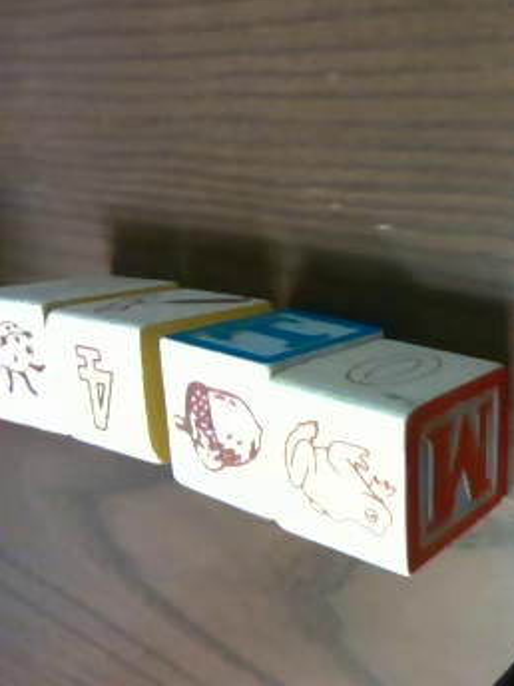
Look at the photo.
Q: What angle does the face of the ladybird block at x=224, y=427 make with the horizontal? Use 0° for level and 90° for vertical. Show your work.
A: Normal (right, down, forward): x=-0.79, y=0.18, z=-0.59
Up: x=-0.78, y=0.22, z=-0.58
Result: 3°
